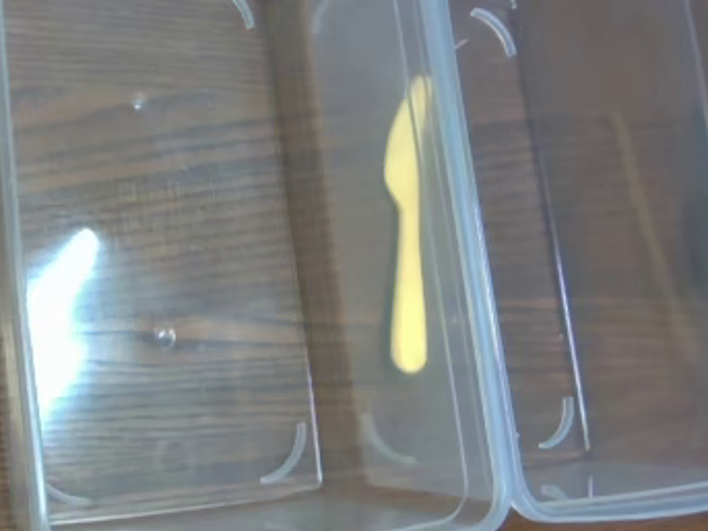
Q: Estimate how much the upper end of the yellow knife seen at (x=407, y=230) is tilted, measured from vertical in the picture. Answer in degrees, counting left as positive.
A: 2
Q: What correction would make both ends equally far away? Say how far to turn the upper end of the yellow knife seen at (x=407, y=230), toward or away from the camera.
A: Turn it toward the camera by 2 degrees.
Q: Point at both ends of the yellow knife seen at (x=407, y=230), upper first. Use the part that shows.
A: (x=401, y=79) and (x=411, y=372)
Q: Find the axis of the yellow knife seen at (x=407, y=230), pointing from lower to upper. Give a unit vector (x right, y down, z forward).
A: x=-0.07, y=-1.00, z=0.00
